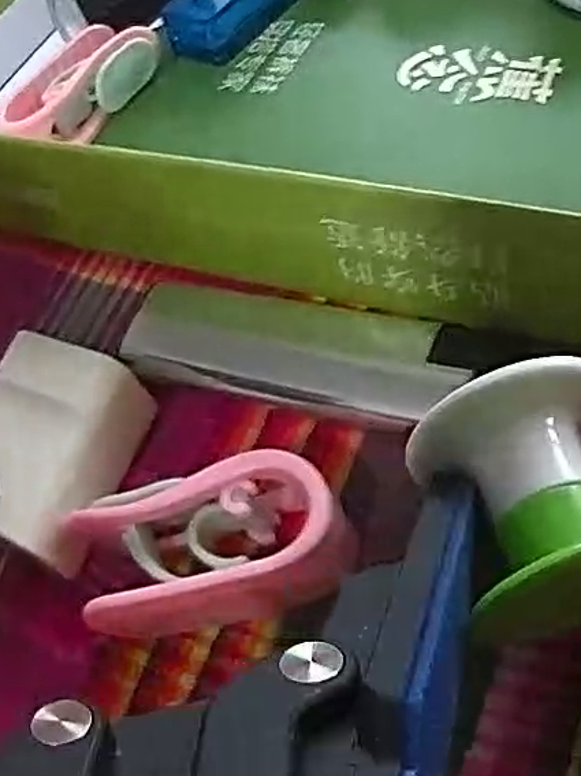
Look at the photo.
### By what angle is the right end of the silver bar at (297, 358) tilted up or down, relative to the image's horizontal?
down by 12°

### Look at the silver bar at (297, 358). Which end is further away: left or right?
left

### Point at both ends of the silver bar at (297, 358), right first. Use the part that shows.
(471, 393) and (124, 320)

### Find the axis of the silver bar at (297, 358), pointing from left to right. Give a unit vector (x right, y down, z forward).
[0.85, 0.18, -0.49]

